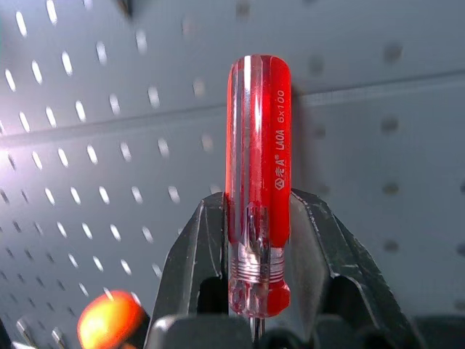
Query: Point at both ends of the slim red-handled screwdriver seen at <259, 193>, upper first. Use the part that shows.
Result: <259, 54> and <259, 338>
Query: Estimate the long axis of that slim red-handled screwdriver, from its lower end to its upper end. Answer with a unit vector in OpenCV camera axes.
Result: [0.00, -1.00, 0.01]
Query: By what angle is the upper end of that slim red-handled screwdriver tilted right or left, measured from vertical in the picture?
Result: 0 deg.
